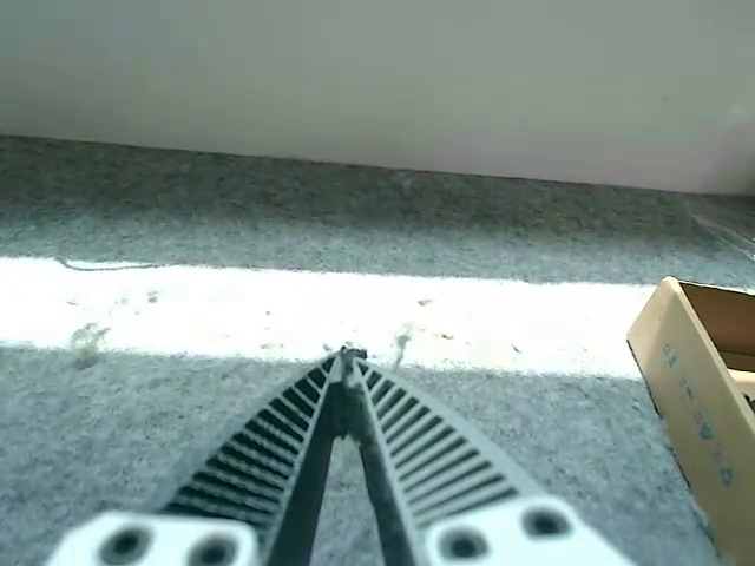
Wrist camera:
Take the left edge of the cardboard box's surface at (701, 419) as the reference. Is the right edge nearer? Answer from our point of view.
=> Yep.
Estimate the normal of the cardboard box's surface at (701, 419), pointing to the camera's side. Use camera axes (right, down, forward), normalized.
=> x=-0.99, y=-0.15, z=-0.06
